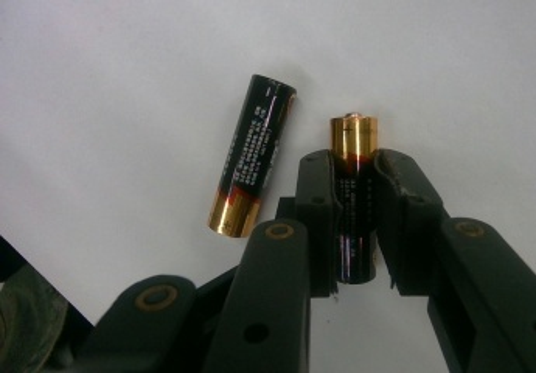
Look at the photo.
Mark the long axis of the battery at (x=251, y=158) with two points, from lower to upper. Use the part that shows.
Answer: (x=228, y=236) and (x=274, y=80)
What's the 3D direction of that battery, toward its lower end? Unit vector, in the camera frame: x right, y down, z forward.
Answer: (-0.28, 0.93, 0.25)
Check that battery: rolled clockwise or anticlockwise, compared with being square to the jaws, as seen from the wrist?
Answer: Clockwise.
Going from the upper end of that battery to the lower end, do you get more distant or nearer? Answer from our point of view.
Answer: More distant.
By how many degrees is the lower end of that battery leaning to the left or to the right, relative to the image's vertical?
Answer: 16° left.
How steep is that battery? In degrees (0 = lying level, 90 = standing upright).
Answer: 2°.
